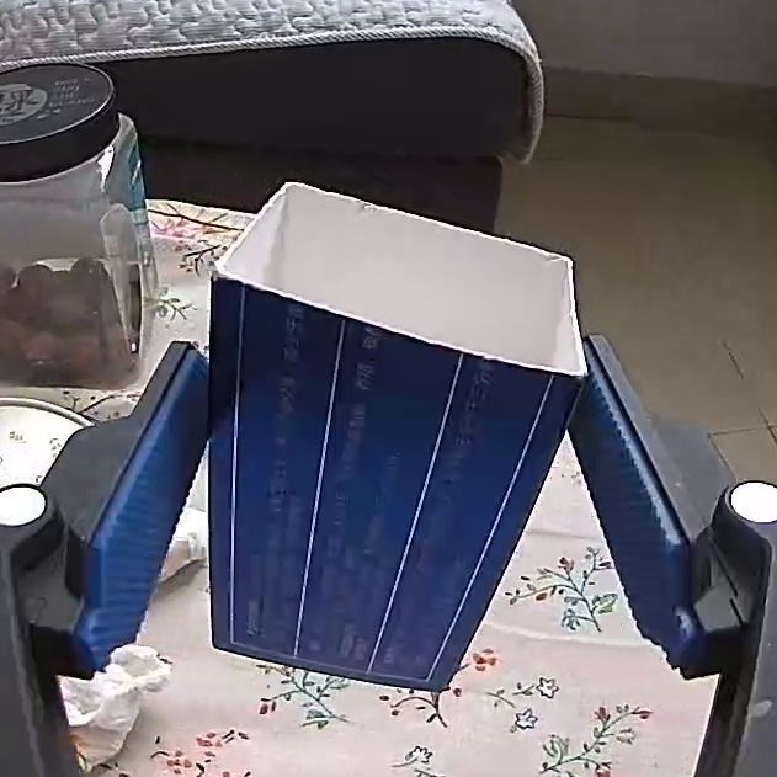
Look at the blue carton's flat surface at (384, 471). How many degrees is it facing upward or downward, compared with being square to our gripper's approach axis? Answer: Down by 10°
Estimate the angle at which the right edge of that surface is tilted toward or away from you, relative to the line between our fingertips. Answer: Toward by 5°
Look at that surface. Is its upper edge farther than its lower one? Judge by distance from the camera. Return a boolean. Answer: False
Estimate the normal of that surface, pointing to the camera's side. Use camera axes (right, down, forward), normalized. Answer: x=-0.07, y=0.66, z=-0.75
